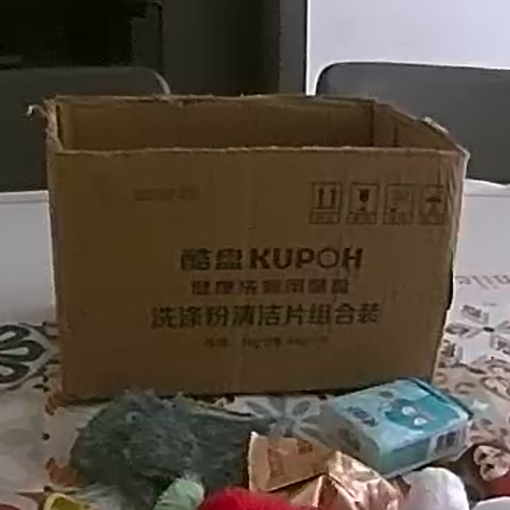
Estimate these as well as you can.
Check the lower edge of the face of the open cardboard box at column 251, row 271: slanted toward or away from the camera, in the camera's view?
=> Away.
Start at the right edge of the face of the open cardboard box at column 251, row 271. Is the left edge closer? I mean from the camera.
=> Yes.
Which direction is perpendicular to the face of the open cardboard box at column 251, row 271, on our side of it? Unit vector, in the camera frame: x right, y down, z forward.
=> (0.20, 0.38, -0.90)
